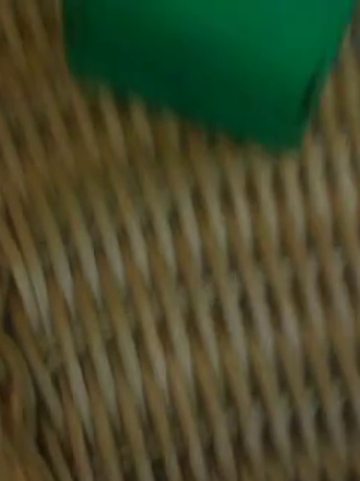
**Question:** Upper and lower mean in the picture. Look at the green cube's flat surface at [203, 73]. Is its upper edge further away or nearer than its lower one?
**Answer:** Nearer

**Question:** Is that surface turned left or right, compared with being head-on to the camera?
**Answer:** Left

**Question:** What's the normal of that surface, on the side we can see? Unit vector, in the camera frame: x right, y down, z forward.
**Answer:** [-0.36, 0.87, -0.33]

